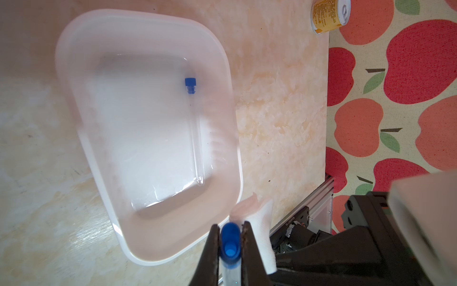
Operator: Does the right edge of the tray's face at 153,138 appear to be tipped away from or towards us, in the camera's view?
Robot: away
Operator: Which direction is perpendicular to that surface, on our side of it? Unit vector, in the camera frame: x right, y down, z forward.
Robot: (0.60, 0.15, -0.79)
